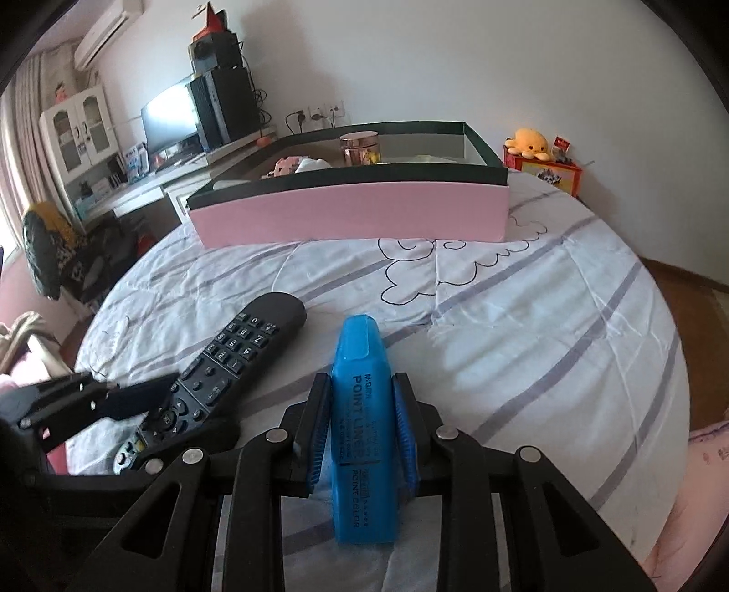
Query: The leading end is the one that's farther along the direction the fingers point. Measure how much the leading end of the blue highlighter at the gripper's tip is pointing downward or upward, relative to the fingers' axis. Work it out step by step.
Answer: Ends: upper (361, 314); lower (366, 545)
Axis, lower to upper (right, down, forward): [-0.03, -0.73, 0.68]
Fingers: [-0.02, -0.20, 0.98]
Result: Up by 35°.
